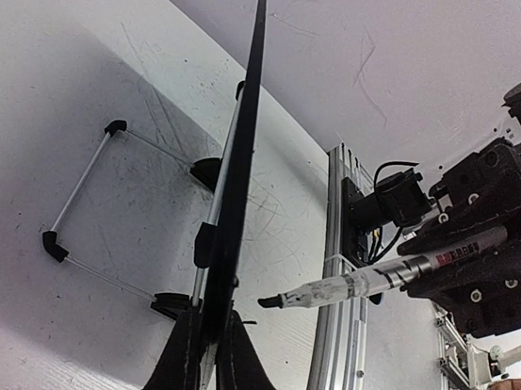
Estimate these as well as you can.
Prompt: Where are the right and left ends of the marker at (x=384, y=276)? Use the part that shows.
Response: (x=506, y=230) and (x=259, y=305)

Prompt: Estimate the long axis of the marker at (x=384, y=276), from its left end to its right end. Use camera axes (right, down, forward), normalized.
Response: [0.97, -0.13, 0.20]

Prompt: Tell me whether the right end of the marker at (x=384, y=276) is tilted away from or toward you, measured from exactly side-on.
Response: Away.

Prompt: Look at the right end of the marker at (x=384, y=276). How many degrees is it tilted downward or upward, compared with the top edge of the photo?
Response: Up by 17°.

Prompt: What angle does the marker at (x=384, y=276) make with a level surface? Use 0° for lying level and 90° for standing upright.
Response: 39°.

